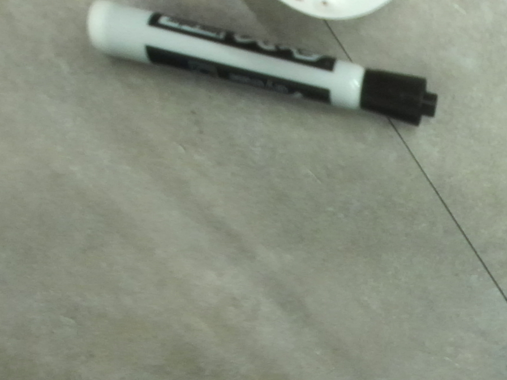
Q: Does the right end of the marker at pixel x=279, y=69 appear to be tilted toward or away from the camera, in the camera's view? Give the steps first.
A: Ends: right x=435, y=106; left x=87, y=22
Axis, left to right (right, down, forward): [0.95, 0.18, -0.26]
Result: toward
